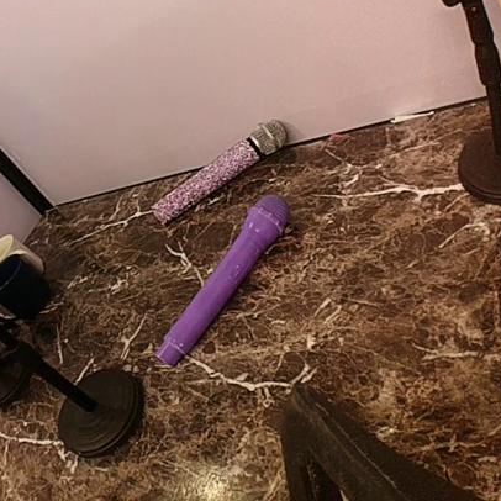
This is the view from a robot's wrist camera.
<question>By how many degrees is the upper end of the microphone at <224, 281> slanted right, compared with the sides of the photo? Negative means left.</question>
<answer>37</answer>
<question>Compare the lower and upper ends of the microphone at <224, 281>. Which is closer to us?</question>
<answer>The lower end</answer>
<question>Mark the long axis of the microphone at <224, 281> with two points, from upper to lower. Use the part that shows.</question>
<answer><282, 199> and <162, 360></answer>
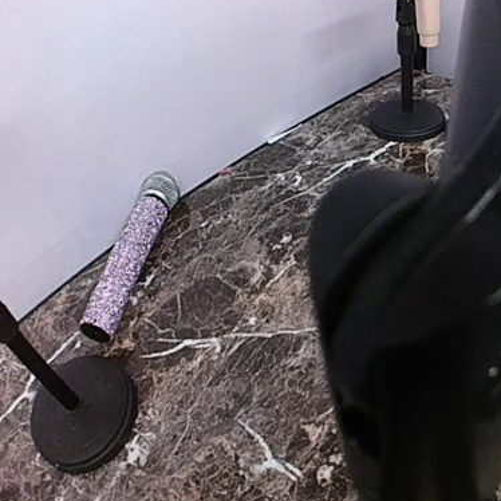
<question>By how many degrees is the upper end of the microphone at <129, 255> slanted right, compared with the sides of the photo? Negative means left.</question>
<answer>24</answer>
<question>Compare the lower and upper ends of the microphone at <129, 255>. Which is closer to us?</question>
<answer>The lower end</answer>
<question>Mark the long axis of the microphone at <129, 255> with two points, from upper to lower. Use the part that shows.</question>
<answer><168, 173> and <95, 340></answer>
